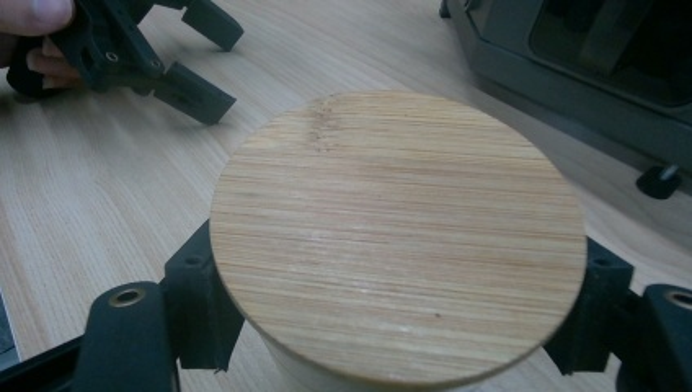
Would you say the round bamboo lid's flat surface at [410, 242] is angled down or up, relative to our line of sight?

up

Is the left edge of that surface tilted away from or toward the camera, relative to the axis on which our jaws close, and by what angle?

0 degrees

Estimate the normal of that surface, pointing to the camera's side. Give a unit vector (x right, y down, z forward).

[0.00, -0.64, -0.77]

